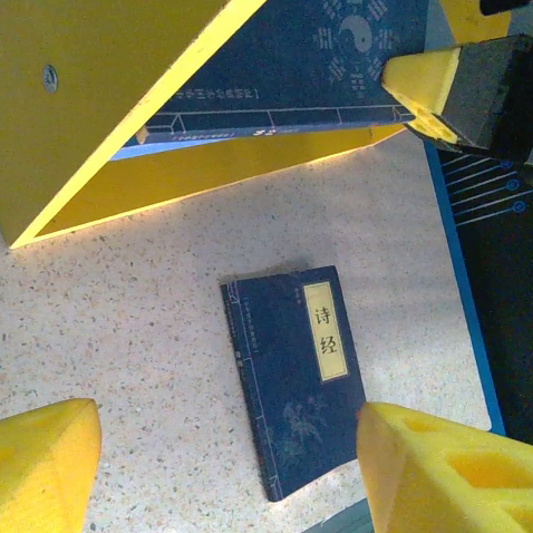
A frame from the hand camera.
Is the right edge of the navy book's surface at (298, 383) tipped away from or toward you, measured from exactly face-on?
Away from me.
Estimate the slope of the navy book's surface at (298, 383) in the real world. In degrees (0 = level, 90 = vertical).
7 degrees.
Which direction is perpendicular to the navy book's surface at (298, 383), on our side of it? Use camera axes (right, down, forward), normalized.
x=0.59, y=-0.21, z=-0.78
